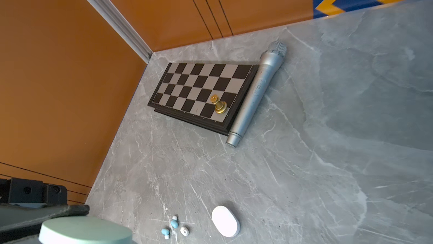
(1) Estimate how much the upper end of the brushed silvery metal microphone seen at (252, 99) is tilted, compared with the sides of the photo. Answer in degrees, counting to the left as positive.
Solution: -26
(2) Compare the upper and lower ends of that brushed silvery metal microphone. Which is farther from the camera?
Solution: Upper.
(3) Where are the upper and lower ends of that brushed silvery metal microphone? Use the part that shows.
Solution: (280, 41) and (230, 145)
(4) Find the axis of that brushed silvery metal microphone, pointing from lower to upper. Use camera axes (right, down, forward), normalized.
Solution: [0.43, -0.88, 0.23]
